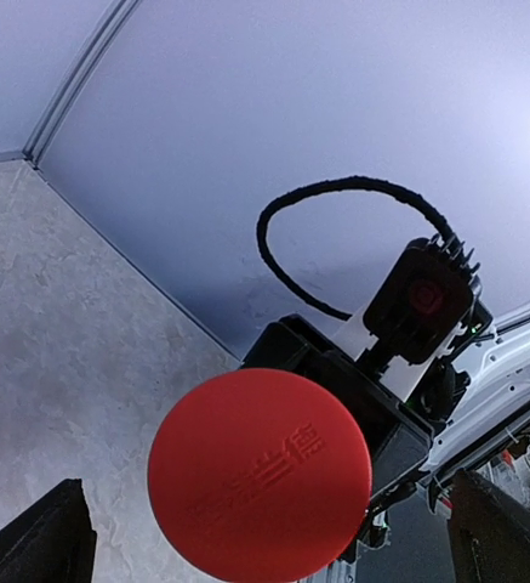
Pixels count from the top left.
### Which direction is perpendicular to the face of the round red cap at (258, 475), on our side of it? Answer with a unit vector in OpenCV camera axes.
x=0.02, y=-0.29, z=-0.96

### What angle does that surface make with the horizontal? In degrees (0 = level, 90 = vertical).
55 deg

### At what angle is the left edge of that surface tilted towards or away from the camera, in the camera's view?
0 deg

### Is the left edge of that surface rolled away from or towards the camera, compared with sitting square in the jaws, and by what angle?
Towards the camera by 2 deg

